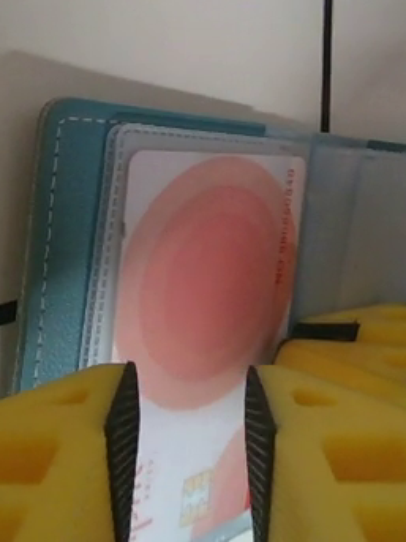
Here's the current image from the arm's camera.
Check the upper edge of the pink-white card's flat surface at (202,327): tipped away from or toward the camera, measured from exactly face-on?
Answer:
toward
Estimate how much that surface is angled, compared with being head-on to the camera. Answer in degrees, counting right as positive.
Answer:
45
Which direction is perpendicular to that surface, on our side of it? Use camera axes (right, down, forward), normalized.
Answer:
[0.67, 0.26, -0.70]
